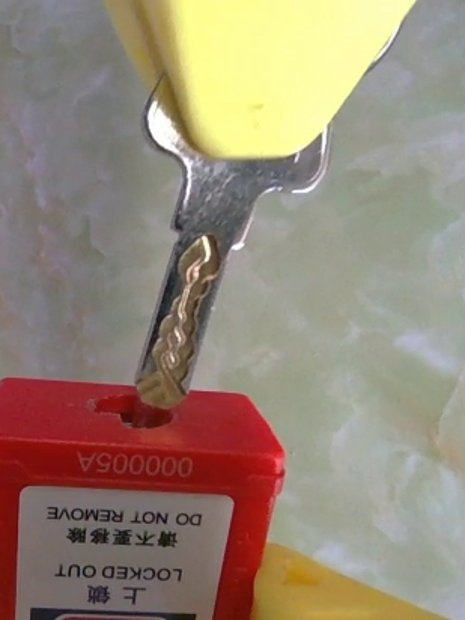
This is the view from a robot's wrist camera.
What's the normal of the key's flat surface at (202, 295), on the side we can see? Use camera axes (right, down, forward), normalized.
x=0.25, y=0.05, z=-0.97
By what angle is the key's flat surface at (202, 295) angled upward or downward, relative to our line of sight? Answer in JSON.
{"direction": "down", "degrees": 1}
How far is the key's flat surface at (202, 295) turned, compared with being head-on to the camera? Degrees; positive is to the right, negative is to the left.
12
